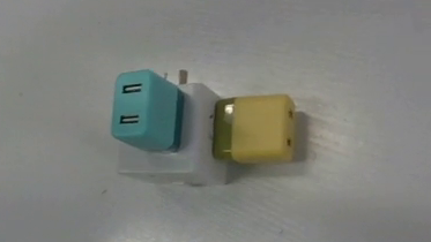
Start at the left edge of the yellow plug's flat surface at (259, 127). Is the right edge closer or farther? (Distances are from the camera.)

closer

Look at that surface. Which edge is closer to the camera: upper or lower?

the lower edge

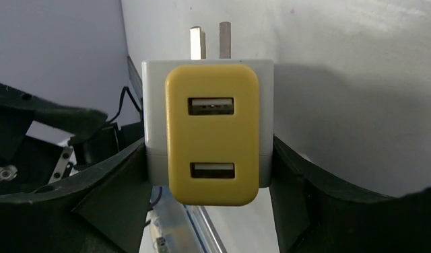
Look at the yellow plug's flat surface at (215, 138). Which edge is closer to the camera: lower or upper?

the upper edge

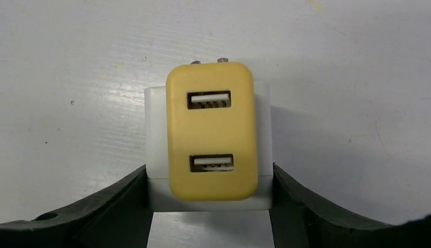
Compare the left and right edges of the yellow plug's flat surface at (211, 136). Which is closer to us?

the right edge

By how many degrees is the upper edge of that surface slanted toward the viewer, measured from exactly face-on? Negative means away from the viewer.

-1

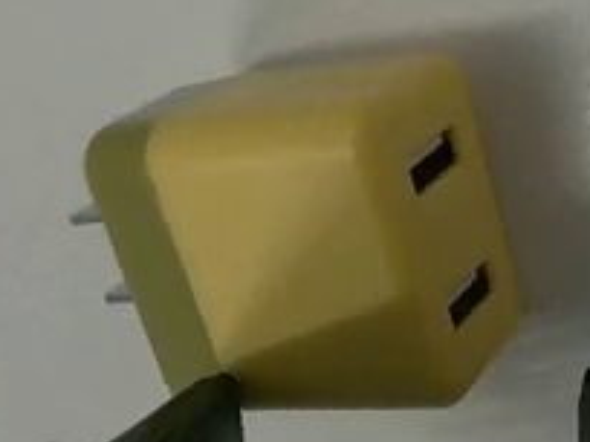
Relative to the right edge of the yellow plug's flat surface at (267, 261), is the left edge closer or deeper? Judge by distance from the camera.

deeper

